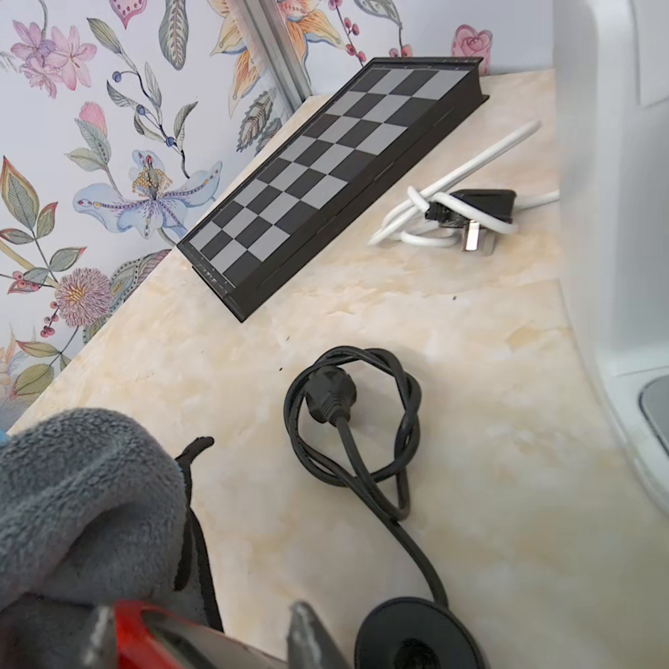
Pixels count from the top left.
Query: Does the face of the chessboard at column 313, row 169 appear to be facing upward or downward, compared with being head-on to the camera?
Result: up
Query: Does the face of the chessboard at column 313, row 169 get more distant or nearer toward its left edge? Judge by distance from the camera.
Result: more distant
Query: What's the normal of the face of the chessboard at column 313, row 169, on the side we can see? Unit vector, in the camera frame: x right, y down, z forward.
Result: x=-0.37, y=-0.62, z=-0.69
